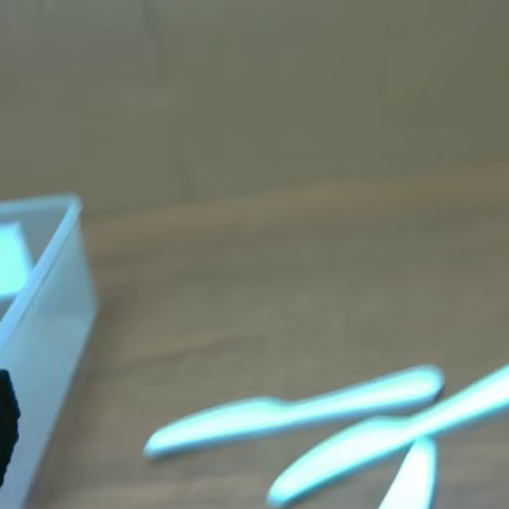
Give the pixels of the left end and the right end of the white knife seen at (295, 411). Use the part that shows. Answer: (143, 440) and (445, 382)
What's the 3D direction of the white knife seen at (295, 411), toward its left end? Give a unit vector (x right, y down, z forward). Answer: (-0.98, 0.18, 0.02)
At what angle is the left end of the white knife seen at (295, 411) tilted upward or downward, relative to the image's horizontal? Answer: 11° downward.
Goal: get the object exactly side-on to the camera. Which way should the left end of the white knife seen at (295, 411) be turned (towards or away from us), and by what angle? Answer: 0°.
